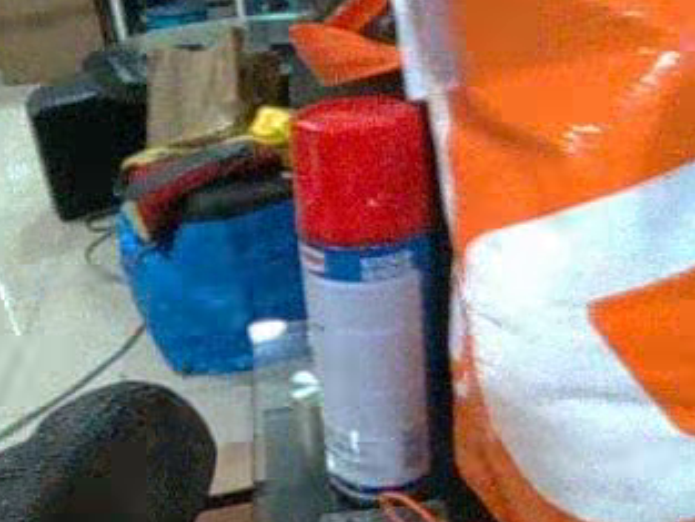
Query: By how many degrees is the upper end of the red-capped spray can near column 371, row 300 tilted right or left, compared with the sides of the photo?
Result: left by 2 deg
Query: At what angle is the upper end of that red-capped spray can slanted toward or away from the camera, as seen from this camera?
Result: toward the camera by 28 deg
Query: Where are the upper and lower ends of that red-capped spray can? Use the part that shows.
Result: column 362, row 97 and column 379, row 498
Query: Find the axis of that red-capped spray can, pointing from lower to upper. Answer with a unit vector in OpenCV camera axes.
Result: [-0.05, -0.91, -0.40]
